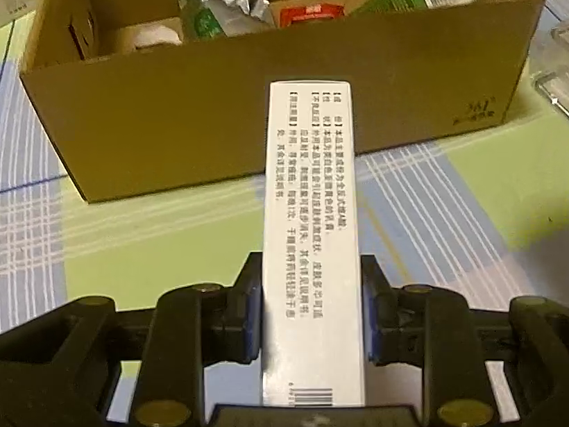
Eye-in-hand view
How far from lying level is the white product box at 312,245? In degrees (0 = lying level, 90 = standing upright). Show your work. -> Ends: upper 310,81; lower 314,407
Axis, lower to upper (right, down, forward): x=0.01, y=-0.92, z=0.40
Up: x=-0.03, y=-0.54, z=-0.84
Result: 9 degrees
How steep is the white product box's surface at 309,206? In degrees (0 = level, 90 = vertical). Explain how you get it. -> Normal (right, down, forward): x=-0.02, y=-0.42, z=-0.91
Up: x=-0.03, y=-0.54, z=-0.84
Result: 8 degrees
